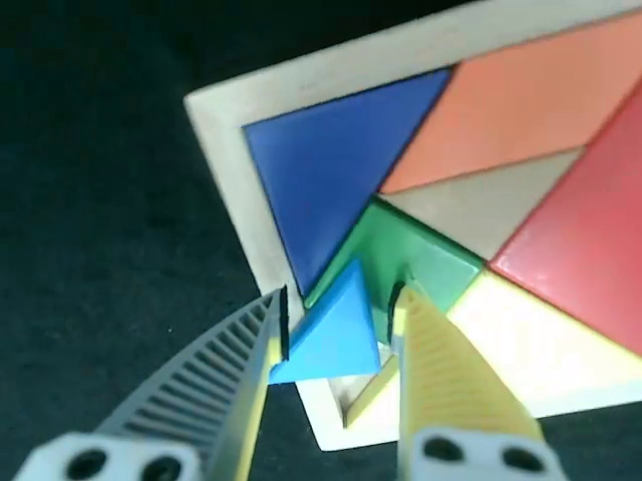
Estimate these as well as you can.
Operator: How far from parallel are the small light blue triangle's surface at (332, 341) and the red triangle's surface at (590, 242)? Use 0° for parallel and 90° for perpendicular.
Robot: 1 degree
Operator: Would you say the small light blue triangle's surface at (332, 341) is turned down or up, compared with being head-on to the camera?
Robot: down
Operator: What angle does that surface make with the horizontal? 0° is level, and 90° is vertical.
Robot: 2 degrees
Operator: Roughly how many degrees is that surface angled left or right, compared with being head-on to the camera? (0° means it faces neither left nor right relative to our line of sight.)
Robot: right by 1 degree
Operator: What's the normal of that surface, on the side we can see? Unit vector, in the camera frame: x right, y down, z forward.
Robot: x=0.00, y=0.46, z=-0.89
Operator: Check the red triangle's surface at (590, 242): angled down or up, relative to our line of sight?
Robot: down
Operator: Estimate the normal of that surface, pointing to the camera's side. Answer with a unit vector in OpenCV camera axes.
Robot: x=0.01, y=0.44, z=-0.90
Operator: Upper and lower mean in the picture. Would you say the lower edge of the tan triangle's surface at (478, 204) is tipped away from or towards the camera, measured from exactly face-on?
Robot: away
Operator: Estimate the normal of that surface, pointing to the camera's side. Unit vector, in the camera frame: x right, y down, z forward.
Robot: x=-0.01, y=0.45, z=-0.89
